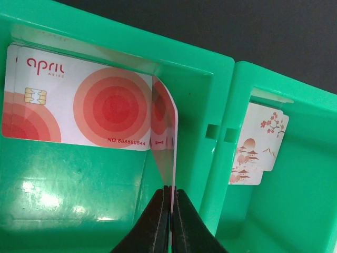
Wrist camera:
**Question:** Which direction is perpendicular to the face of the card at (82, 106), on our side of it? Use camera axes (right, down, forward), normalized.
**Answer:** (0.28, 0.16, -0.95)

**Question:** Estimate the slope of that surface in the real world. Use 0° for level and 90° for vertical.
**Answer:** 2°.

